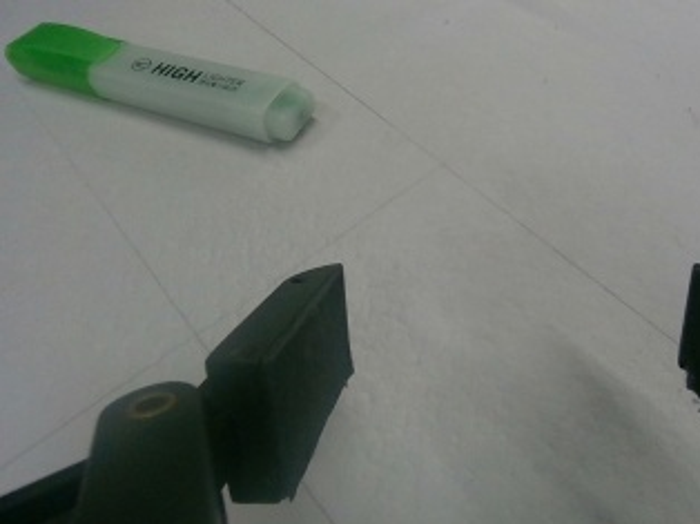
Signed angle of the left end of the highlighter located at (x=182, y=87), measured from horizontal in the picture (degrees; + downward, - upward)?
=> -15
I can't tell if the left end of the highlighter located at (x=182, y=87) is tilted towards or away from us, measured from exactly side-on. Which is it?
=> Away from us
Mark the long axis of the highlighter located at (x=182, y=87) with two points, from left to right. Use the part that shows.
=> (x=5, y=40) and (x=311, y=120)
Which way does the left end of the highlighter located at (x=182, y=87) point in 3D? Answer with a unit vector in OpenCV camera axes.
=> (-0.87, -0.28, 0.41)
